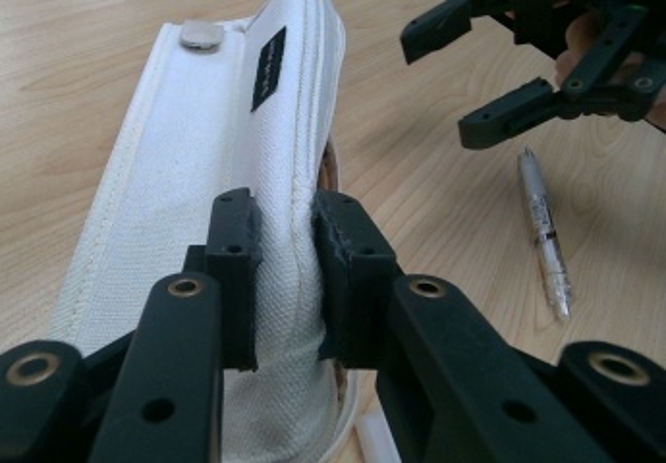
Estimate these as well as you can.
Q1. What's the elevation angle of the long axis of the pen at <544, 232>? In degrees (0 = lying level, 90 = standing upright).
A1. 1 deg.

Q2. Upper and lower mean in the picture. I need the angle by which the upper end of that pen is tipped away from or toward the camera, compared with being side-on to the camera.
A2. 37 deg away from the camera.

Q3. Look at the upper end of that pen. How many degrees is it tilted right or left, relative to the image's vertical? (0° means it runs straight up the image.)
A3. 14 deg left.

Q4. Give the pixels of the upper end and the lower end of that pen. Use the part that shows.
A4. <523, 150> and <565, 319>

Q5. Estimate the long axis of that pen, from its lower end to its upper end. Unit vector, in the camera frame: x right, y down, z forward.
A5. (0.09, -0.79, 0.60)

